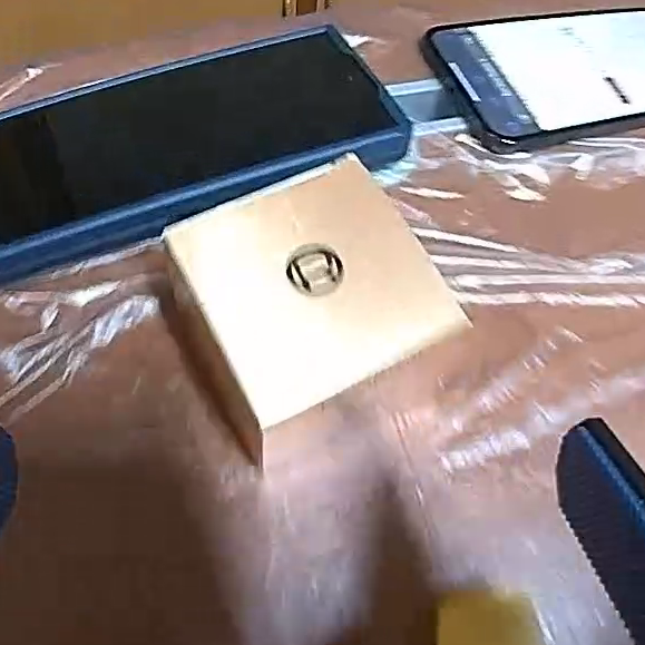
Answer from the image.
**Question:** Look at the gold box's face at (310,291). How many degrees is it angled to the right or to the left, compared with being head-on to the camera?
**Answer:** right by 6 degrees

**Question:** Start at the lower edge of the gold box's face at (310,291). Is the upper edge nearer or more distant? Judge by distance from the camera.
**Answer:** more distant

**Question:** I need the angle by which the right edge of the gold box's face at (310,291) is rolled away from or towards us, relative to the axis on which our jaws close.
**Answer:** away by 2 degrees

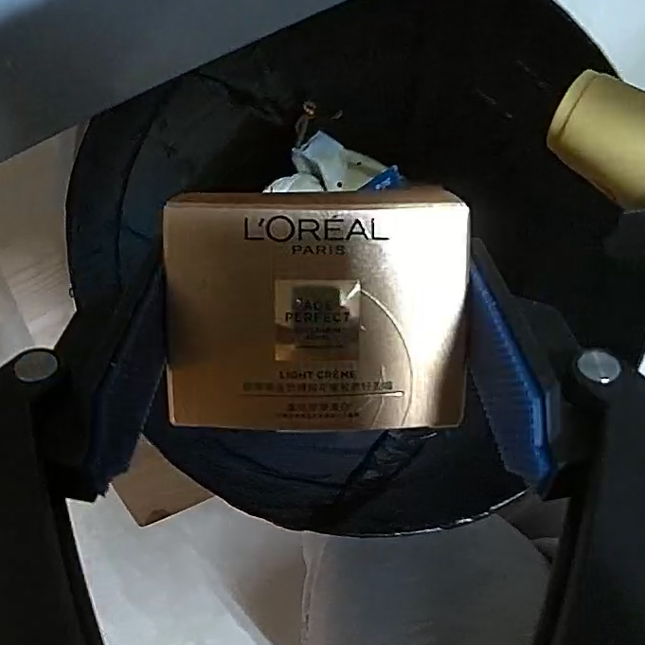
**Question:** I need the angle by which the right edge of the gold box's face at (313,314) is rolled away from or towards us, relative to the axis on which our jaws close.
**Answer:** towards by 1 degree

